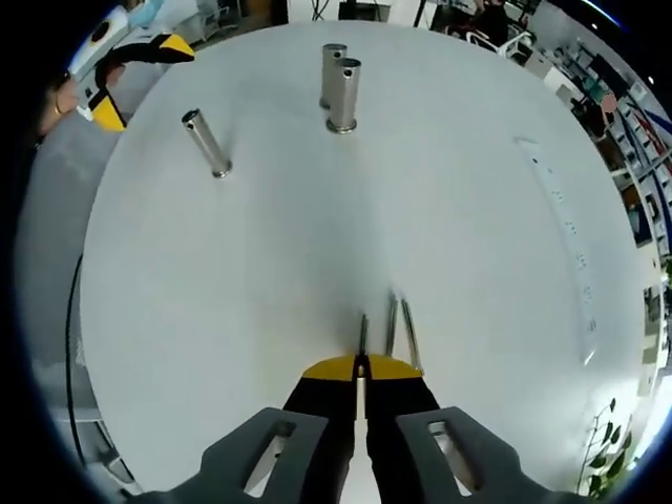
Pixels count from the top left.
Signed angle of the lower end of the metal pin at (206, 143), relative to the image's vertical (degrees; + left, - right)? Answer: -32
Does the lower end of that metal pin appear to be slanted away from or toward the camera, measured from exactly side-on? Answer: Away from the camera.
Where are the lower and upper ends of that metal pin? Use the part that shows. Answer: (226, 174) and (188, 112)
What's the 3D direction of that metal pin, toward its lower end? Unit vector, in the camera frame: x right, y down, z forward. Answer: x=-0.02, y=0.26, z=0.96
